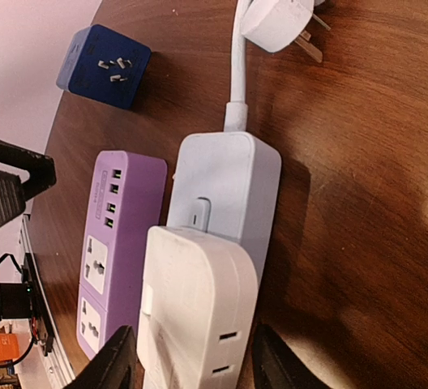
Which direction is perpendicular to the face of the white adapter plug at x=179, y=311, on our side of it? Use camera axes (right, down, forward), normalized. [-0.80, -0.12, -0.59]
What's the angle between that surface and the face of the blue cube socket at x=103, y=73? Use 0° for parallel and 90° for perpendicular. 81°
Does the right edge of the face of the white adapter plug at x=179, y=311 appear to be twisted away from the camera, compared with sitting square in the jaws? no
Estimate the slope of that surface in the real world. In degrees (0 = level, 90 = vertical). 12°
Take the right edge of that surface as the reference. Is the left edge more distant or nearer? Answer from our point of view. more distant
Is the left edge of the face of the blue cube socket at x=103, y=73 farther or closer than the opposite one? closer
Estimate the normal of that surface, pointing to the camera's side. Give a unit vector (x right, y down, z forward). [0.63, 0.41, -0.66]
